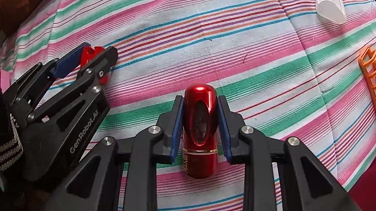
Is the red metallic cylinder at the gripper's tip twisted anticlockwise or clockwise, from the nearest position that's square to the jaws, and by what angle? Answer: 1 degree clockwise
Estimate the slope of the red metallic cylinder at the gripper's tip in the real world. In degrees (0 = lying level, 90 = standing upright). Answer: 1 degree
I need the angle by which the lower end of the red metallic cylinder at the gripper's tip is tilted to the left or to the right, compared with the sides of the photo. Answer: 1 degree left
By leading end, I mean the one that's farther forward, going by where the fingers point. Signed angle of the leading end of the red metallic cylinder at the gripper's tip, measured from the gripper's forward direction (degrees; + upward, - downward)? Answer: 58
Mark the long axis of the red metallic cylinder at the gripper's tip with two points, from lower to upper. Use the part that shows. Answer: (198, 178) and (200, 84)
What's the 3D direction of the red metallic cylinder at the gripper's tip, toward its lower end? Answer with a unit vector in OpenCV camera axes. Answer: x=-0.03, y=1.00, z=0.01
